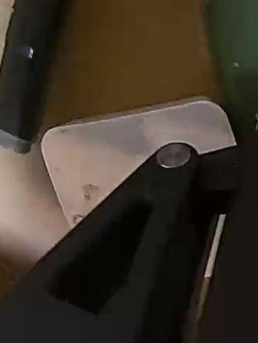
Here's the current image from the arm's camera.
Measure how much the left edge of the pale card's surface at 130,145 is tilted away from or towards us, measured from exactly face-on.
away from us by 7°
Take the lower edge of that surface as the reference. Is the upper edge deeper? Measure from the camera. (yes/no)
no
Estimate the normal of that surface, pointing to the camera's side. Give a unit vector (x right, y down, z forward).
(-0.13, 0.23, -0.97)
